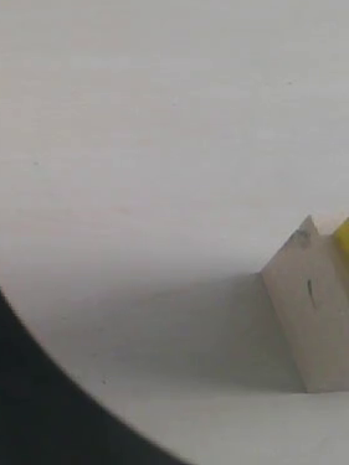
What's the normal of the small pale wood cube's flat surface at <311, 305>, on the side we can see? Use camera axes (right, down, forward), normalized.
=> x=-0.94, y=0.09, z=-0.33
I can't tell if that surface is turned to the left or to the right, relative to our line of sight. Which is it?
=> left
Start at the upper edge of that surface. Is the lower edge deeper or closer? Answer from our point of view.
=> deeper
